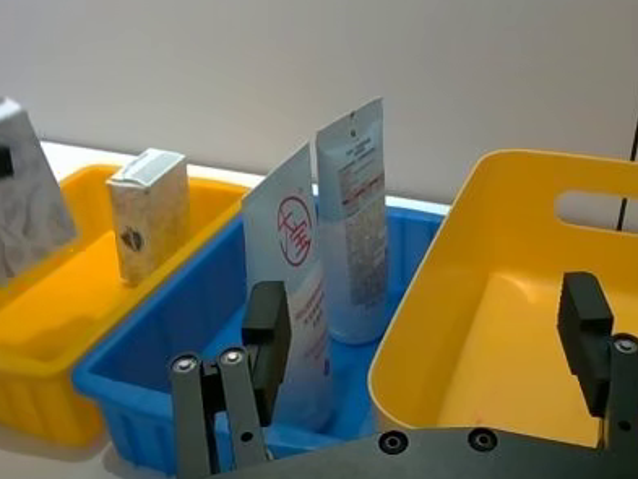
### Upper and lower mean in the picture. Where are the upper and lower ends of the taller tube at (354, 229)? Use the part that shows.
(349, 100) and (359, 358)

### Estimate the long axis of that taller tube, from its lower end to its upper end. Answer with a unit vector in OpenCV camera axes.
(-0.06, -0.87, -0.48)

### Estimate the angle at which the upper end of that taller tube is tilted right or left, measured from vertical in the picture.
2 degrees left

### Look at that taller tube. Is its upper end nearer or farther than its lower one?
Nearer

